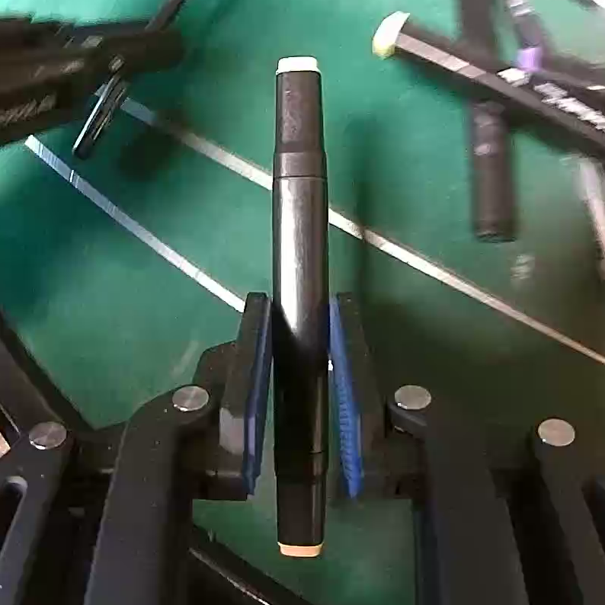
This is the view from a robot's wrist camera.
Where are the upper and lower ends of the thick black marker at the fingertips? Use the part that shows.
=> (297, 57) and (305, 558)
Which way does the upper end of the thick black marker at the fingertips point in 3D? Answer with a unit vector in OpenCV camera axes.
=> [-0.02, -1.00, -0.02]
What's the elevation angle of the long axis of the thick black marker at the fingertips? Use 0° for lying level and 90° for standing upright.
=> 7°.
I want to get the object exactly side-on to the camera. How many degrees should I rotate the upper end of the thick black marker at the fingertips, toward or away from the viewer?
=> Turn it 3° away from the viewer.
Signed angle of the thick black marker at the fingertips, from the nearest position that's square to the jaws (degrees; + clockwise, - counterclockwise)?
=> -1
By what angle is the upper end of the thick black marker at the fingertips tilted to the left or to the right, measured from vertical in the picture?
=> 1° left.
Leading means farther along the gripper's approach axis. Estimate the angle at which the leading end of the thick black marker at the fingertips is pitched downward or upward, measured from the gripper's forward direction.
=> 62° up.
